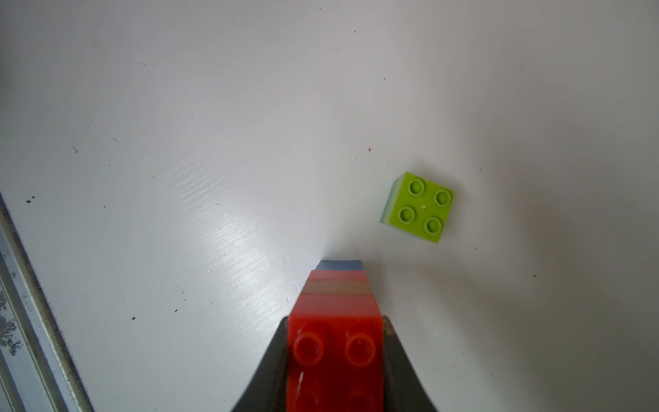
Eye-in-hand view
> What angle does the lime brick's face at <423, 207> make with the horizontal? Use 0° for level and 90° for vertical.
1 deg
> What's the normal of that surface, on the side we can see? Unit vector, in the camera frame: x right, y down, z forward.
(-0.06, -0.03, -1.00)
